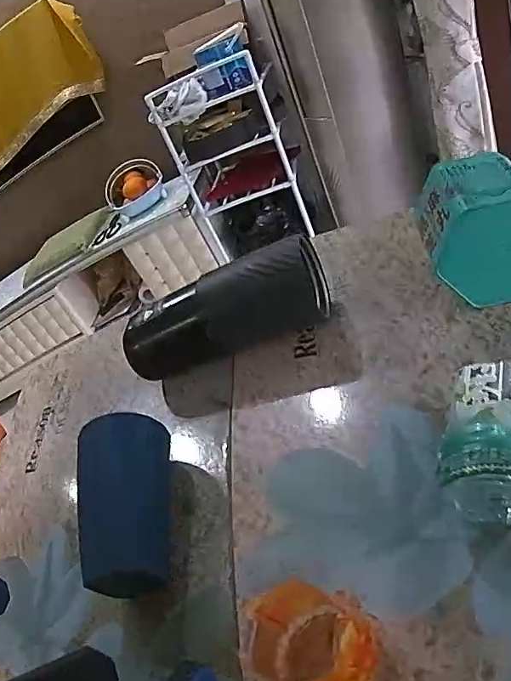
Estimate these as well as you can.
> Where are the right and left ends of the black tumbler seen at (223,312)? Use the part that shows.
(322,272) and (128,360)
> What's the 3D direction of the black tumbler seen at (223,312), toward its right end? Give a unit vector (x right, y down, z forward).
(0.87, -0.34, -0.35)
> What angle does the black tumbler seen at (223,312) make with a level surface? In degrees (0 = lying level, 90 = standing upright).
5 degrees
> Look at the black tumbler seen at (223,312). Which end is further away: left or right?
the left end
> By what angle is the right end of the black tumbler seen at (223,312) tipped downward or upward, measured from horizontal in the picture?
upward by 24 degrees
